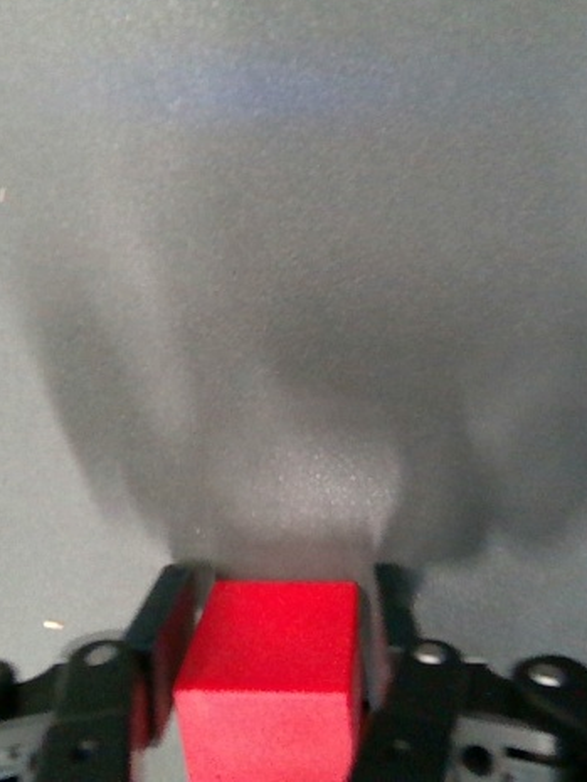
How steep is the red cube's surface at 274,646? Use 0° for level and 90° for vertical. 85°
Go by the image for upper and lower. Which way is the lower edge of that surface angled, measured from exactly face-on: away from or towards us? towards
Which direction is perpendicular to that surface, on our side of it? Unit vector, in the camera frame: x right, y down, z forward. x=-0.02, y=-0.97, z=-0.23
